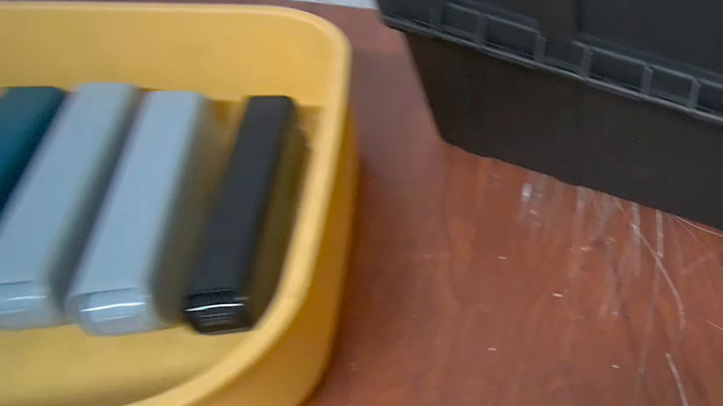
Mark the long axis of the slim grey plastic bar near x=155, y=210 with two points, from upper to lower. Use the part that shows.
x=186, y=90 and x=122, y=336
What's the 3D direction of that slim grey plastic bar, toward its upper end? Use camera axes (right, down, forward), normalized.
[0.03, -0.76, 0.65]
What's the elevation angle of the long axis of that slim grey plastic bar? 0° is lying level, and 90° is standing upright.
3 deg.
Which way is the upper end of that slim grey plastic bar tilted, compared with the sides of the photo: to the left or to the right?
Right.
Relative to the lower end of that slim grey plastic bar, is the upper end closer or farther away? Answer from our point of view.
Farther away.
